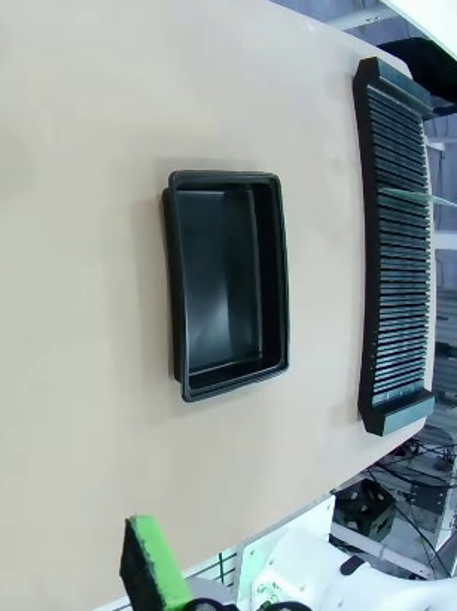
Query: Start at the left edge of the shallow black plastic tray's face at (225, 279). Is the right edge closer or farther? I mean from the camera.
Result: farther
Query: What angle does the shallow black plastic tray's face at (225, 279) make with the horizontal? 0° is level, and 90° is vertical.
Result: 1°
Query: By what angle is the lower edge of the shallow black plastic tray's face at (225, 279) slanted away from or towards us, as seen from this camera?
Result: 4° away from us
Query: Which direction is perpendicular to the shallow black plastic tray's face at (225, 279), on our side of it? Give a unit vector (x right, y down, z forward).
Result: (0.71, 0.08, -0.70)
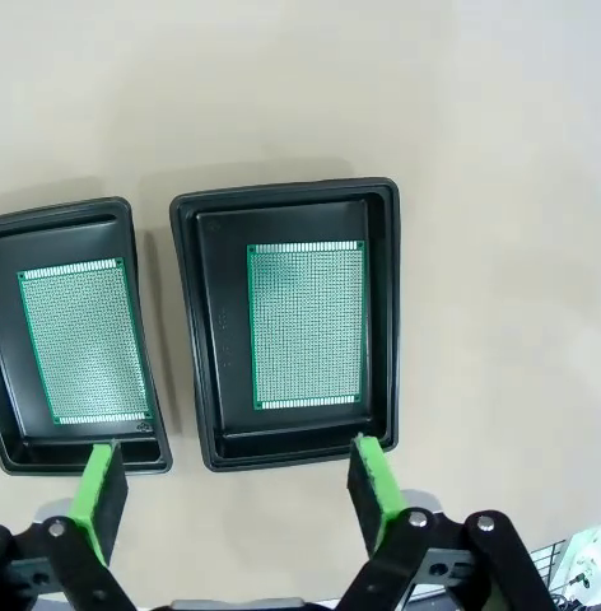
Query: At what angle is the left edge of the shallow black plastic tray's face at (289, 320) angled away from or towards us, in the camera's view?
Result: 8° towards us
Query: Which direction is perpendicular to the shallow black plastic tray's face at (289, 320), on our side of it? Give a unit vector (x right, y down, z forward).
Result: (0.15, 0.26, -0.95)
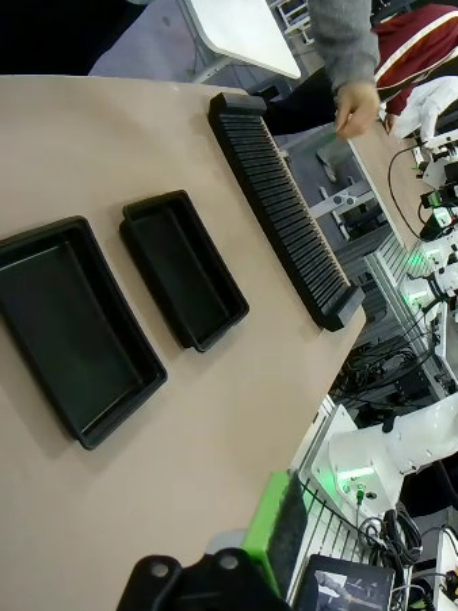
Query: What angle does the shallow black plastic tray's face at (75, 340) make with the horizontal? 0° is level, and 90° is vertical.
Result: 1°
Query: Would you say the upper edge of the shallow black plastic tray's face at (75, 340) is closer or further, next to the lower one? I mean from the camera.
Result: further
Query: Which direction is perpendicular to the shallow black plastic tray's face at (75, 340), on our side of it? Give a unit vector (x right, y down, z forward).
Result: (0.73, -0.38, -0.56)
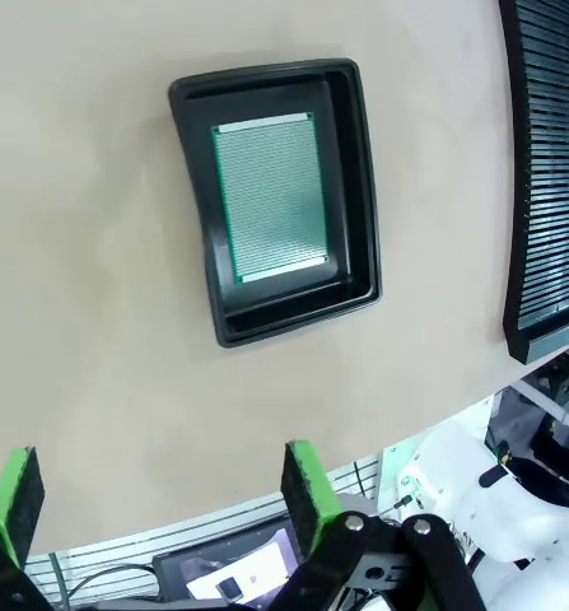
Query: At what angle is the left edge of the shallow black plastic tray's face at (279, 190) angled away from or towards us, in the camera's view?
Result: 23° towards us
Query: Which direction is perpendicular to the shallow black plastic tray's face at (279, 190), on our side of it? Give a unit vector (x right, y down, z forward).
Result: (0.39, 0.35, -0.85)
